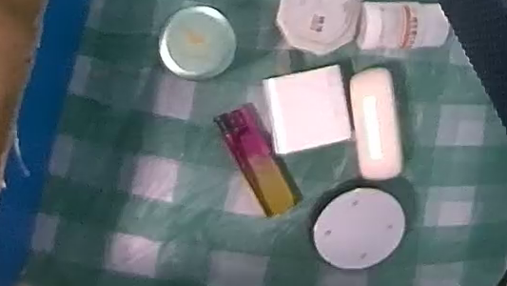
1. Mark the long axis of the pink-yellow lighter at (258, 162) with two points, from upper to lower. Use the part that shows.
(231, 111) and (285, 212)
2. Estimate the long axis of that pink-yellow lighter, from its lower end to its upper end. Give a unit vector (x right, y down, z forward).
x=-0.44, y=-0.88, z=-0.16
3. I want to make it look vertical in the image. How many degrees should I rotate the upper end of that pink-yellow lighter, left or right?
Turn it 28° right
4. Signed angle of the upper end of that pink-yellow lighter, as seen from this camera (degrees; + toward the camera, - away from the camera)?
11
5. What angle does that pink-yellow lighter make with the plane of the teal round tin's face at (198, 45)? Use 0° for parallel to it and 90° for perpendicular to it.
2°
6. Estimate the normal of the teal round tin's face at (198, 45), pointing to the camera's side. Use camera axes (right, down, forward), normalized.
x=0.10, y=0.09, z=-0.99
